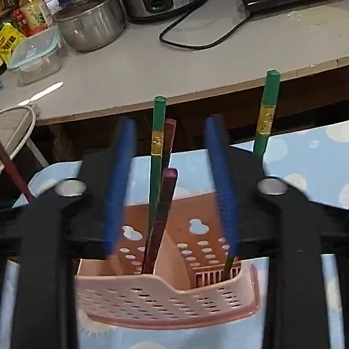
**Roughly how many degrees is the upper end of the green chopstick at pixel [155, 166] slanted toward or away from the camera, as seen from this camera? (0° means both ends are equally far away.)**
32 degrees toward

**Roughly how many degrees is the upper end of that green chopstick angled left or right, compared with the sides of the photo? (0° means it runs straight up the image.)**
4 degrees right

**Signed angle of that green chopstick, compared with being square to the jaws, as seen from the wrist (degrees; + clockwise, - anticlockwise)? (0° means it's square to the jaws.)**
4

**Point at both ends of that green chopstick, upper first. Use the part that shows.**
[160, 96] and [151, 235]

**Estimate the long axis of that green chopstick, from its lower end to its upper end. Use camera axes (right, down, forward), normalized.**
x=0.08, y=-0.85, z=-0.53

